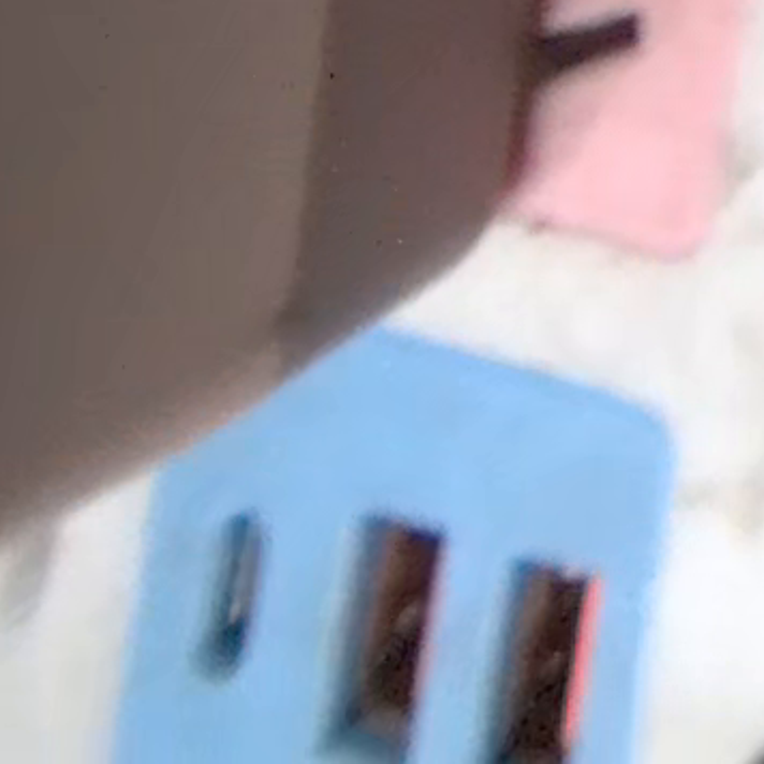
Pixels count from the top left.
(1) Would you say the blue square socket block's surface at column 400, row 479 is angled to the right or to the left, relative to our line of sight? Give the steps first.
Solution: Normal (right, down, forward): (-0.69, 0.40, -0.60)
Result: to the left
